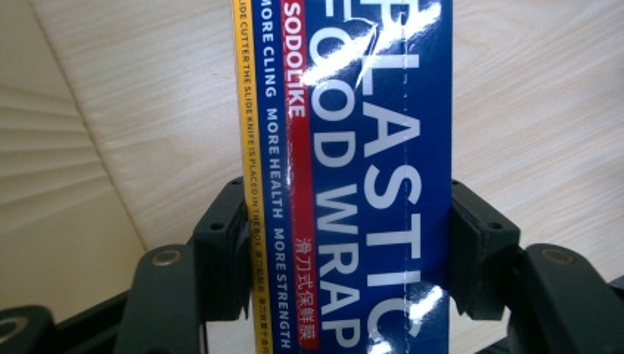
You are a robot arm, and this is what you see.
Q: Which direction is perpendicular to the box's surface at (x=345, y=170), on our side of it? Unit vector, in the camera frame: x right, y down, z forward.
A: [0.04, 0.12, -0.99]
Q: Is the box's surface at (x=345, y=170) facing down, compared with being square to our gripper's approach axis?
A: nope
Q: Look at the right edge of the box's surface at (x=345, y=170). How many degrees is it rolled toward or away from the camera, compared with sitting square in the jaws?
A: away by 2 degrees
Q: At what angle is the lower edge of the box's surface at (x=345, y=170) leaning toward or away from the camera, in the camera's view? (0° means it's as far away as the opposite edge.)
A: away by 6 degrees
